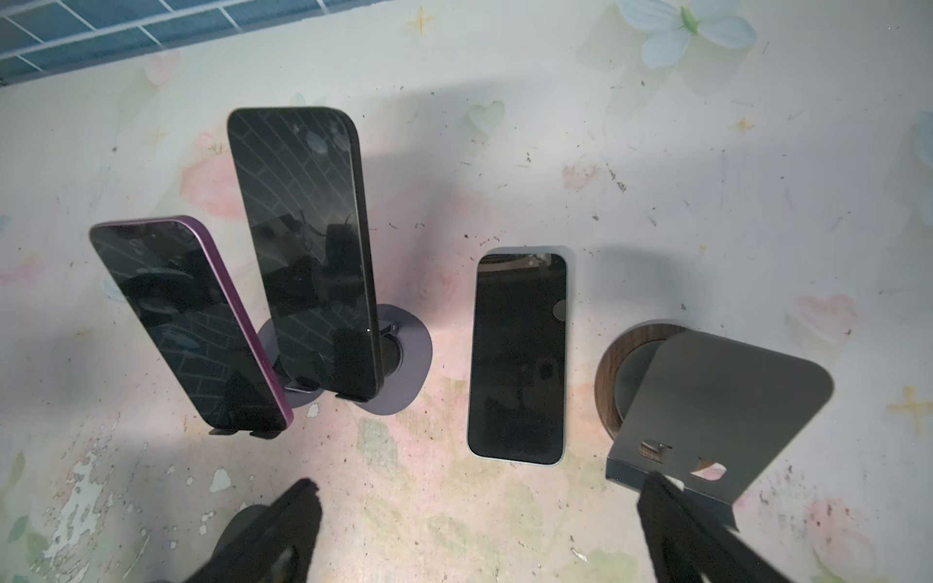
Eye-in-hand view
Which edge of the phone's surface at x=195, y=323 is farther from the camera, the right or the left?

left

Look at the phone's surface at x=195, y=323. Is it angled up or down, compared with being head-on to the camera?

down

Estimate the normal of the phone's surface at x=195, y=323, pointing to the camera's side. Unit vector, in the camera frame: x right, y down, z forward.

x=-0.13, y=0.44, z=-0.89

